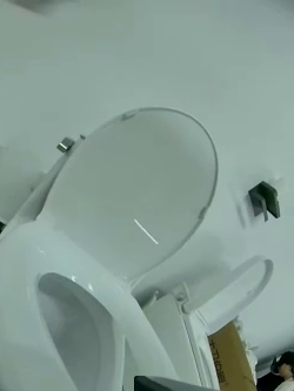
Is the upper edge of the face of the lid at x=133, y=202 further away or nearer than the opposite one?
nearer
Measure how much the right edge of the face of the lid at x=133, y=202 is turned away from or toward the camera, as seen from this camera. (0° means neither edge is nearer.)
away by 19°
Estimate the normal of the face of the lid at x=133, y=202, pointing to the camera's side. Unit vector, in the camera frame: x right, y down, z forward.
(0.39, 0.11, -0.92)
